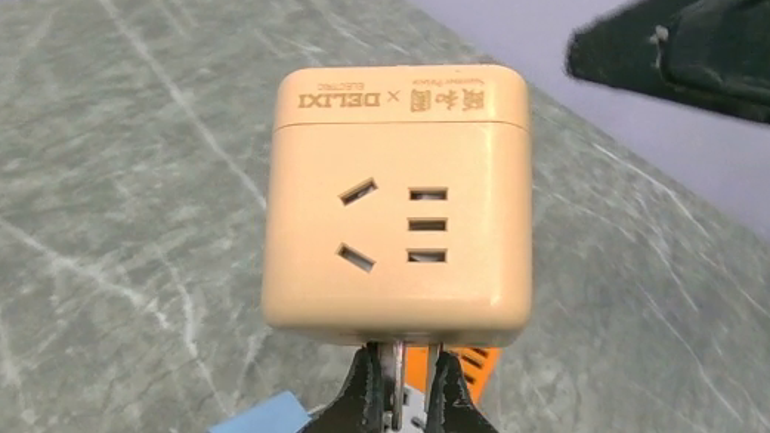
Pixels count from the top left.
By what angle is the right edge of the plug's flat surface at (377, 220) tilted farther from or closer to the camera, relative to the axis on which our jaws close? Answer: Closer to the camera by 3°
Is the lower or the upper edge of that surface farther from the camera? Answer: The upper edge
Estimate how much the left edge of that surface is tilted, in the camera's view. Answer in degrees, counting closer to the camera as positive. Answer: -10
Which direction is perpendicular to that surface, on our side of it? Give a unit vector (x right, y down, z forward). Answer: (-0.15, -0.29, -0.94)
